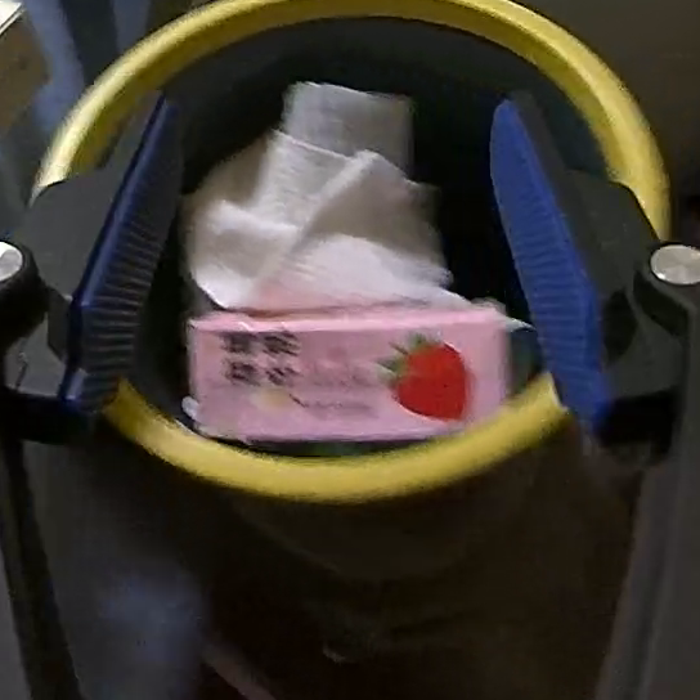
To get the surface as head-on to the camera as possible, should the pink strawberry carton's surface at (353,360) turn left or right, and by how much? turn it right by 14 deg
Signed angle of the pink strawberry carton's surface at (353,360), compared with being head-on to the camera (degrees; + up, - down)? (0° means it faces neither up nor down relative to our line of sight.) -12
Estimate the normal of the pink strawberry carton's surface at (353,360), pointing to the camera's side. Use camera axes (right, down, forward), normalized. x=-0.25, y=0.19, z=-0.95
